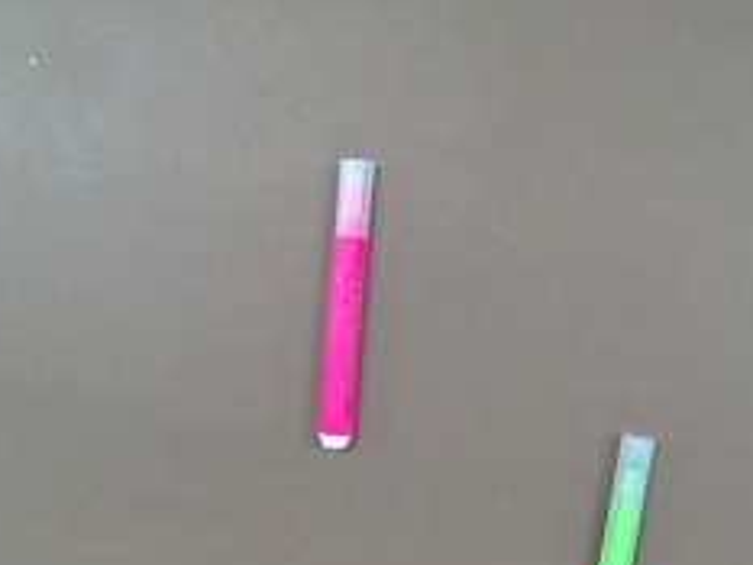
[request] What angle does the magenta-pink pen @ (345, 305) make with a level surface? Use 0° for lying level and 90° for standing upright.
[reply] 2 degrees
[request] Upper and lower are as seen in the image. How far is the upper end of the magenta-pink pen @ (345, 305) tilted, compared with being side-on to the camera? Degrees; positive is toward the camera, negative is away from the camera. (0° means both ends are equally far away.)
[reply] -2
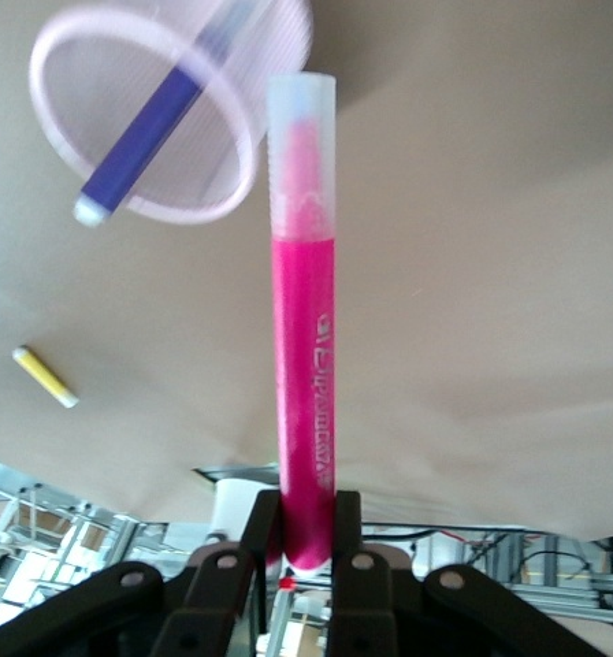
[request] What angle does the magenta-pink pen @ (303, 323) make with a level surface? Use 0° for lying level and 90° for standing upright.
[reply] 37 degrees
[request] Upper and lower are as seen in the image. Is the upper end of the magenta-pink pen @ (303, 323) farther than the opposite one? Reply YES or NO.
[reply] NO
